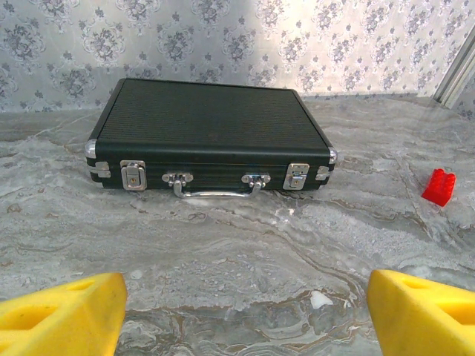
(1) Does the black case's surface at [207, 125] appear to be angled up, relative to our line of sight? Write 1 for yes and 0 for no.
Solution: 1
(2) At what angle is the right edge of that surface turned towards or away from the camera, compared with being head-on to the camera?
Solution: Away from the camera by 6 degrees
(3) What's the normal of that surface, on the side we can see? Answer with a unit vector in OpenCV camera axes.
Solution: x=0.11, y=-0.76, z=-0.64
